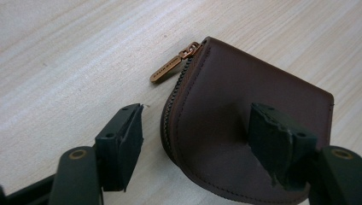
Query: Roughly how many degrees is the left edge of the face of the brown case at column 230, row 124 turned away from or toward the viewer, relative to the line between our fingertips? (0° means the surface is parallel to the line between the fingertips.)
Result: 13 deg toward
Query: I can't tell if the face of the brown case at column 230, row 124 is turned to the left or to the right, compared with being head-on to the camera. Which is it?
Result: right
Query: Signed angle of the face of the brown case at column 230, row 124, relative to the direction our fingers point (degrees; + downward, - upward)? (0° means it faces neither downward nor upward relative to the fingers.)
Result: -21
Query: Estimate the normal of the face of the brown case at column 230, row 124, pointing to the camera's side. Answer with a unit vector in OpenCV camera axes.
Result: (0.23, -0.06, -0.97)
